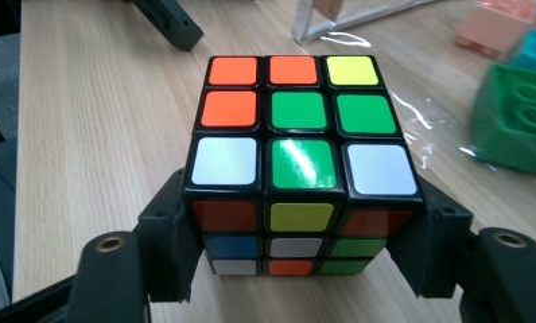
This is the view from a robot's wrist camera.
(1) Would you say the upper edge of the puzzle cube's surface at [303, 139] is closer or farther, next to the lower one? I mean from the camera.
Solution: Farther
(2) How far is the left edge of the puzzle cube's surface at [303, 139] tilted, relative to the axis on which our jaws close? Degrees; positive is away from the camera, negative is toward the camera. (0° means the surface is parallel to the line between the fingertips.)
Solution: 0
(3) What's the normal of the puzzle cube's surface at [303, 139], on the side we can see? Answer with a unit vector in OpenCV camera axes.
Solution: [0.01, -0.57, -0.82]
